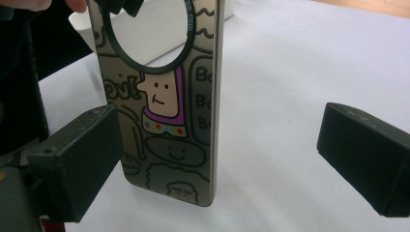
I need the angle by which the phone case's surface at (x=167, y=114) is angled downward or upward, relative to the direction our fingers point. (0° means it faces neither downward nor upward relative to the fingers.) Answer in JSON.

{"direction": "down", "degrees": 8}

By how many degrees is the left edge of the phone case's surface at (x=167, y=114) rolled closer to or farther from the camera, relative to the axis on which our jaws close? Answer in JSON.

{"direction": "farther", "degrees": 19}

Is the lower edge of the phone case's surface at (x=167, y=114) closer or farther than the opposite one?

farther

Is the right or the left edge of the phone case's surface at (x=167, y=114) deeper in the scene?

left

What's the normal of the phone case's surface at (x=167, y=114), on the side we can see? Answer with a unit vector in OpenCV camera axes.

[-0.32, 0.41, -0.85]

